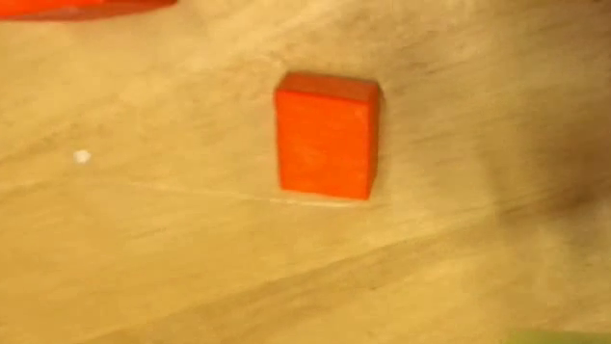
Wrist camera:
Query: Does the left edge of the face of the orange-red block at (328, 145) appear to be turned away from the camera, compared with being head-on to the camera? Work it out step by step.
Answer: Normal (right, down, forward): [-0.23, 0.46, -0.86]
Result: yes
